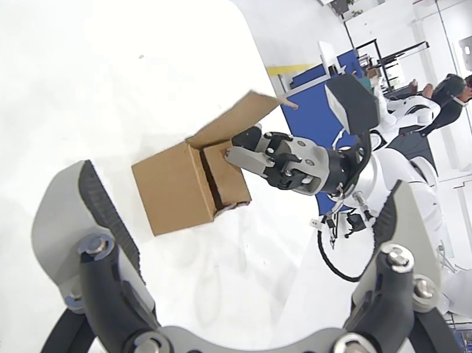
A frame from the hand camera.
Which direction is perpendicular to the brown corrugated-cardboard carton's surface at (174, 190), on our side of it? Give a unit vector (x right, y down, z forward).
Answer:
(-0.36, 0.14, -0.92)
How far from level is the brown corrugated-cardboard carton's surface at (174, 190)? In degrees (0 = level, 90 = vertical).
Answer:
81 degrees.
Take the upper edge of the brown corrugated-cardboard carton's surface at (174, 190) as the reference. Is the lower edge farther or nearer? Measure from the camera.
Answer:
Farther.
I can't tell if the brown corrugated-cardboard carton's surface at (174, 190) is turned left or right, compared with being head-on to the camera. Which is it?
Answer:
Left.
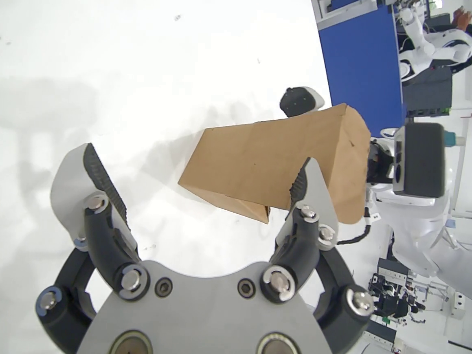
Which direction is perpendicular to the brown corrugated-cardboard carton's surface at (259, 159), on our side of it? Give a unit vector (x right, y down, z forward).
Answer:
(-0.57, -0.42, -0.71)
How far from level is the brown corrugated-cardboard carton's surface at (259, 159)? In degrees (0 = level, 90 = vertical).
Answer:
89 degrees.
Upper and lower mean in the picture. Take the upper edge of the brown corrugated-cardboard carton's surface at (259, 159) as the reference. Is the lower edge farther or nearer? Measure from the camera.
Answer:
Nearer.
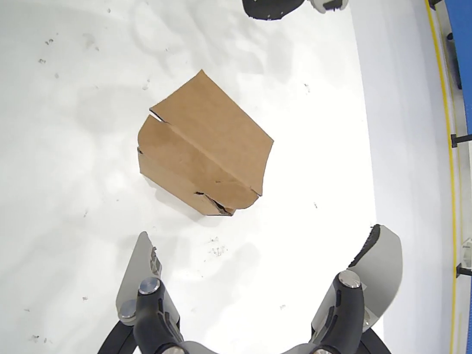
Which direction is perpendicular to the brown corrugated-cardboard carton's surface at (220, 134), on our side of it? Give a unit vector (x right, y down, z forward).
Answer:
(0.47, -0.28, -0.84)
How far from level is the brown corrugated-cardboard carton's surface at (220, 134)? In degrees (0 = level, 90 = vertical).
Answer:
11 degrees.
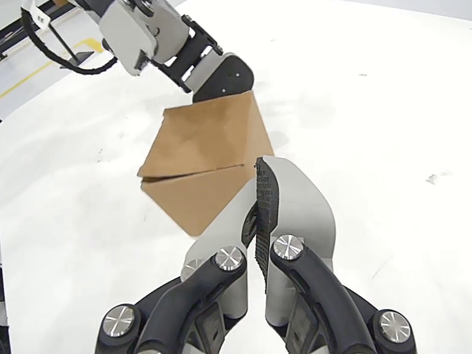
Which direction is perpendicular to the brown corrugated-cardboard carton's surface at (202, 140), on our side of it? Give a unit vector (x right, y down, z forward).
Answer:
(-0.33, -0.62, -0.71)
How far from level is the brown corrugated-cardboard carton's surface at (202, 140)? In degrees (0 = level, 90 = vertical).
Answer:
2 degrees.
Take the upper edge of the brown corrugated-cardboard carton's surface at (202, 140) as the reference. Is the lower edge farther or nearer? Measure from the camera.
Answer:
Nearer.
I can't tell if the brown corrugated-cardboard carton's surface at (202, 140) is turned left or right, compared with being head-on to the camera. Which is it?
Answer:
Left.
